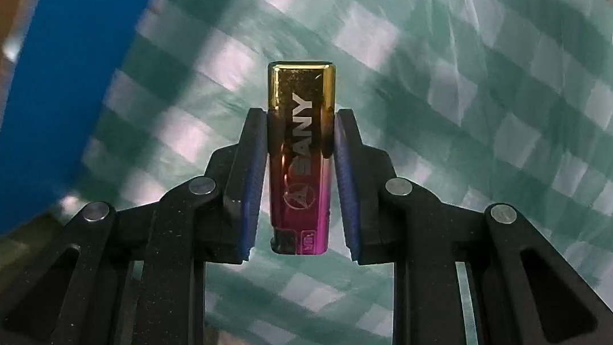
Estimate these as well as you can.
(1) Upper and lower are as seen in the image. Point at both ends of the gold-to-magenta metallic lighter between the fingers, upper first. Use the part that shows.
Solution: (305,61) and (300,255)
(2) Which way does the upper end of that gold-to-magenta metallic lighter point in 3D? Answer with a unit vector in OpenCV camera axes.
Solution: (0.02, -0.93, -0.35)
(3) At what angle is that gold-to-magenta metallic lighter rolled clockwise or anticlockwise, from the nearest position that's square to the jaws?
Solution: Clockwise by 1 degree
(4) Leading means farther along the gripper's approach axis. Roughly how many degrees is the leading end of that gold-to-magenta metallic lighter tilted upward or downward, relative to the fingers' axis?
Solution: Up by 73 degrees
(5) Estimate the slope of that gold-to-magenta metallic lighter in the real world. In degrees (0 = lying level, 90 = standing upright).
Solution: 1 degree
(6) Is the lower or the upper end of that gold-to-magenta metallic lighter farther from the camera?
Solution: Lower
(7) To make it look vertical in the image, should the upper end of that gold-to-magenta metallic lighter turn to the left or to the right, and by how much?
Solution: Turn it left by 1 degree
